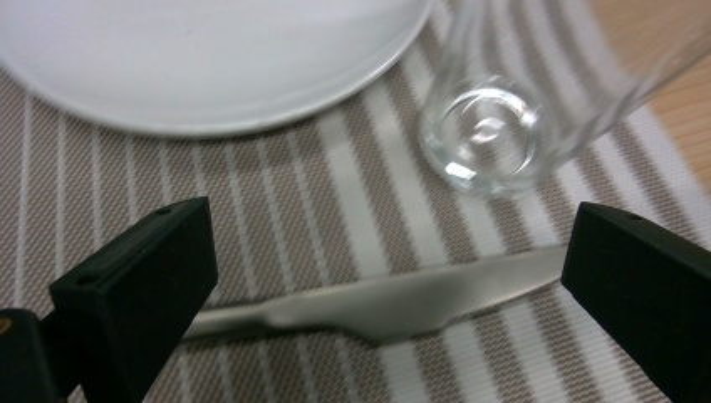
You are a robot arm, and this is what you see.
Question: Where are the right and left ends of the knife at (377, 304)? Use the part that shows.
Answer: (574, 274) and (183, 332)

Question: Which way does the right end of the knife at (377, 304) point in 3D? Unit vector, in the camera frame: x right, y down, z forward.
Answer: [0.99, -0.11, 0.12]

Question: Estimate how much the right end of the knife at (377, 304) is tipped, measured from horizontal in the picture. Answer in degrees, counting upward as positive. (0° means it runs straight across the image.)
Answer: 8

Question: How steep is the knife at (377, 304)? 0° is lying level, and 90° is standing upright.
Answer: 0 degrees.

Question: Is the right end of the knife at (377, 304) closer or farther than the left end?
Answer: Farther.

